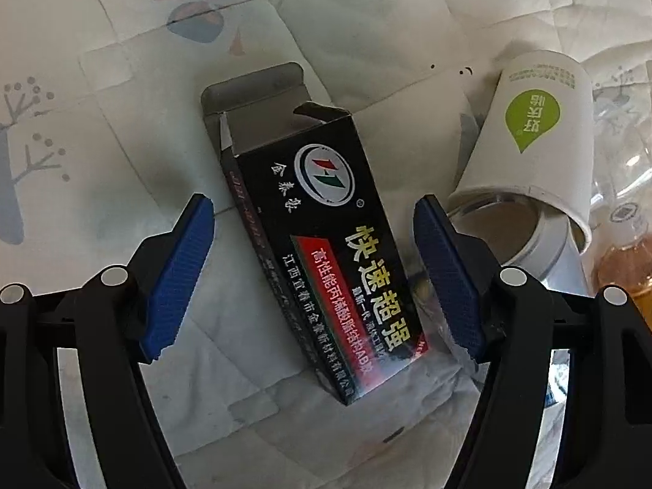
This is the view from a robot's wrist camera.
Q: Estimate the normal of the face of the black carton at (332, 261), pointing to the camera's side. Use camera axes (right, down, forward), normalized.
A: [0.38, 0.14, -0.92]
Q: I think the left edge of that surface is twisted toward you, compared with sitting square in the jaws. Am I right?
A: Yes.
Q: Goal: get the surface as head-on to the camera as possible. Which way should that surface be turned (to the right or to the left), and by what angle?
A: Turn it left by 24 degrees.
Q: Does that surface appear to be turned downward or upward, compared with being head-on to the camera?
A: Down.
